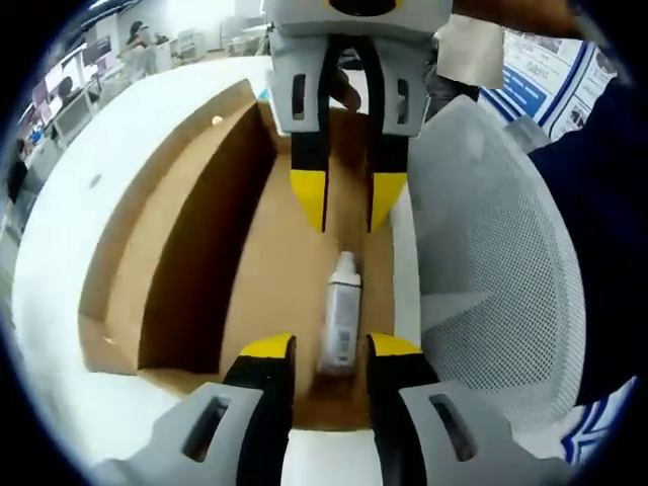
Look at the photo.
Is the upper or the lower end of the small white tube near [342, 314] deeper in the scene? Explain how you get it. Ends: upper [347, 251]; lower [335, 375]
Axis, lower to upper (right, down, forward): [0.13, -0.86, 0.49]
Result: the upper end
